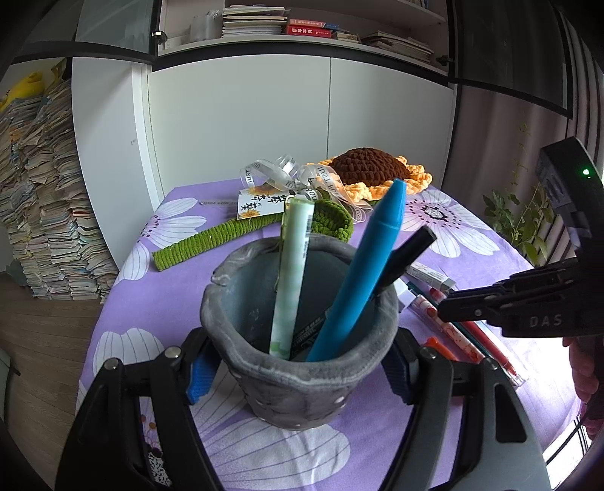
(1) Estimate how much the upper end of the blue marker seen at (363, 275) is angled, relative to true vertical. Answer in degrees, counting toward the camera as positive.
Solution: -19
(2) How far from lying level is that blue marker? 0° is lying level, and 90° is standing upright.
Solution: 69°
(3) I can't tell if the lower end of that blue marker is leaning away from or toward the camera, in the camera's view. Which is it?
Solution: Away
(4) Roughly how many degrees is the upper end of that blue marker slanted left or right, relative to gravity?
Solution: Right by 10°
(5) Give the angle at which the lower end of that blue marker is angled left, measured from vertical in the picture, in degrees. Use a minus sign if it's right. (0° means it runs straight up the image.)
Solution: 24
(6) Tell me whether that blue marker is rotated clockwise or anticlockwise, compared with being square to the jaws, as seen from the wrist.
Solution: Clockwise
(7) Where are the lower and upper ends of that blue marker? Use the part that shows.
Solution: (317, 366) and (400, 180)
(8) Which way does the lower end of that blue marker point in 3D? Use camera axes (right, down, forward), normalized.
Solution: [-0.28, 0.90, 0.34]
